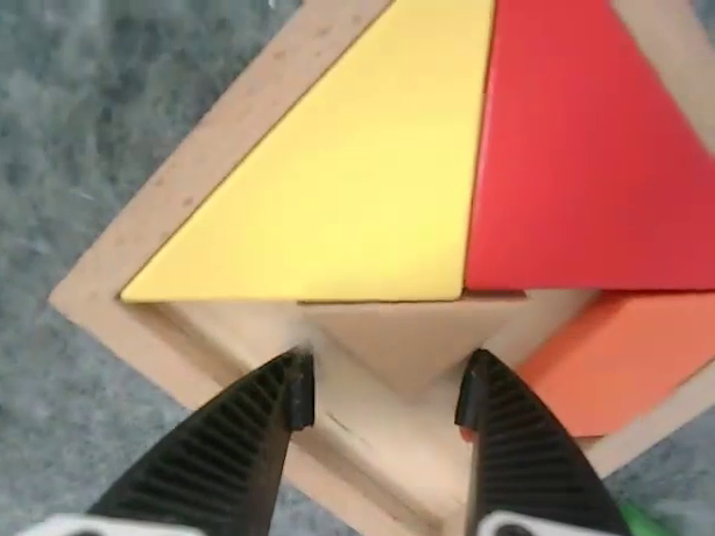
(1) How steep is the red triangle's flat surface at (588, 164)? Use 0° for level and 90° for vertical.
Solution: 4°
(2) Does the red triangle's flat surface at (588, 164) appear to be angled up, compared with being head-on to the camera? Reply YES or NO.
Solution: NO
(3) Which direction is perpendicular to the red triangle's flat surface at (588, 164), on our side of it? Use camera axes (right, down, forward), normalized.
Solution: [0.02, 0.37, -0.93]
